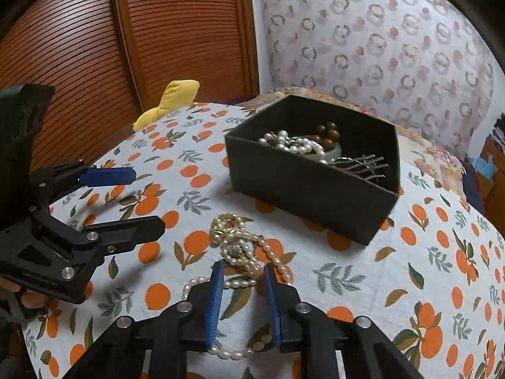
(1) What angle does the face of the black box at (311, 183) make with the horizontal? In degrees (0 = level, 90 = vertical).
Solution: 89°
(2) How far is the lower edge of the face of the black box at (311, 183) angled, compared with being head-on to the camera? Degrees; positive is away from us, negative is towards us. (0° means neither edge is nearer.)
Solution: 38
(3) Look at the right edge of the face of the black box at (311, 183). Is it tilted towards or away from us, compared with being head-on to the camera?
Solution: towards
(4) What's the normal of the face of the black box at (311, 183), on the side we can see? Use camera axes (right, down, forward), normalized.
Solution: [-0.53, 0.61, -0.59]
